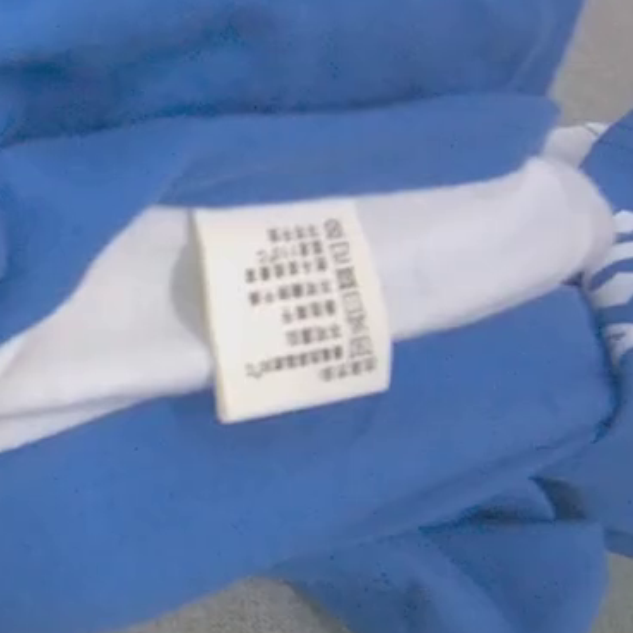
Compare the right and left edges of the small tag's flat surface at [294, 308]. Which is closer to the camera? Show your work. Normal (right, down, forward): [0.70, -0.08, -0.71]
Result: the left edge
